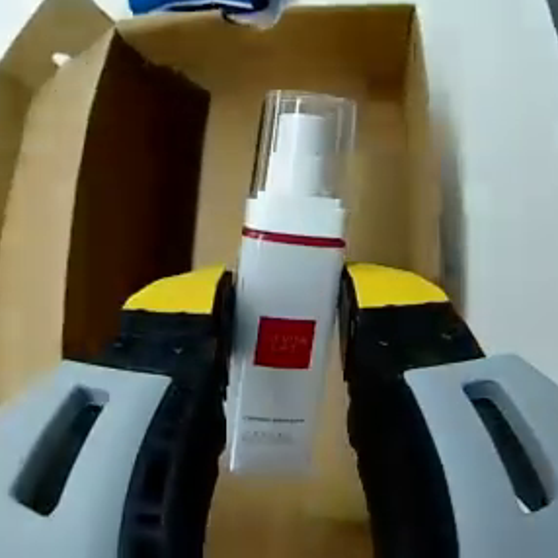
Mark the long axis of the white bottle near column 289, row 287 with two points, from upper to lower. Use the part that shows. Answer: column 312, row 93 and column 262, row 475
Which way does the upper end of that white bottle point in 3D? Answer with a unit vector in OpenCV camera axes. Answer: x=0.12, y=-0.98, z=-0.15
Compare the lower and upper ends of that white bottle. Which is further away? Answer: Lower
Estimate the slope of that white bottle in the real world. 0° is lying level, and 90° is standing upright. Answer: 6°
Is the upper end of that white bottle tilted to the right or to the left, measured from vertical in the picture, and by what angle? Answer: Right by 7°
